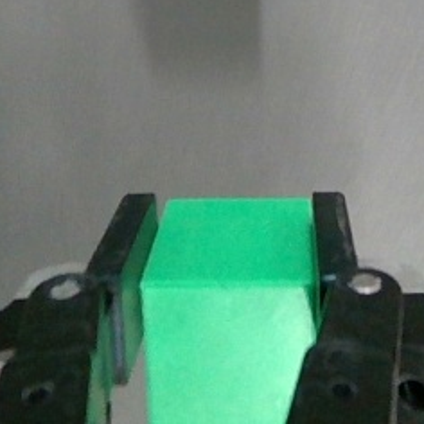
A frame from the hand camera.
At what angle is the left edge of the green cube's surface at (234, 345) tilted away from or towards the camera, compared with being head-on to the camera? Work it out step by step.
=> Normal (right, down, forward): (-0.10, 0.44, -0.89)
Result: 4 degrees away from the camera
